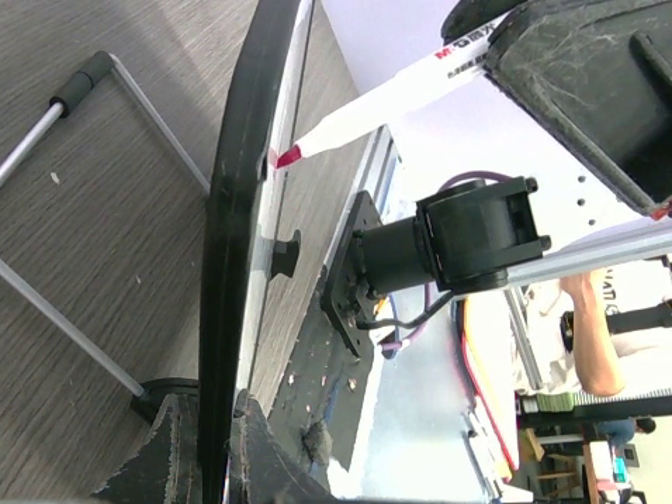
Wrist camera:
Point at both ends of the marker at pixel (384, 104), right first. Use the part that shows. (515, 31) and (275, 166)
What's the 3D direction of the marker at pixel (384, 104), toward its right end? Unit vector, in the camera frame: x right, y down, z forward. [0.88, -0.46, 0.10]
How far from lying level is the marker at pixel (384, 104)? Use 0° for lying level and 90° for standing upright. 61°.
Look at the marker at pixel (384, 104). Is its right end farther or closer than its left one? Farther.
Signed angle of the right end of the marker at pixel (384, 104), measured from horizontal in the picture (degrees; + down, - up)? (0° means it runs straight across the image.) -29
